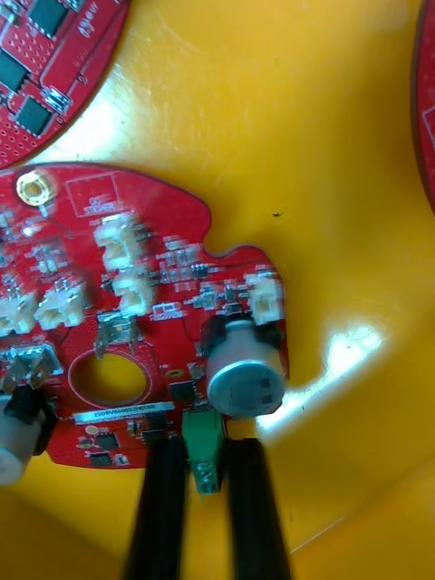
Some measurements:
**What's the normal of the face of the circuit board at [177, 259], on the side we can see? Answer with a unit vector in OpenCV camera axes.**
(0.08, 0.53, -0.84)

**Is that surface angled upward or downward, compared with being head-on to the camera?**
Down

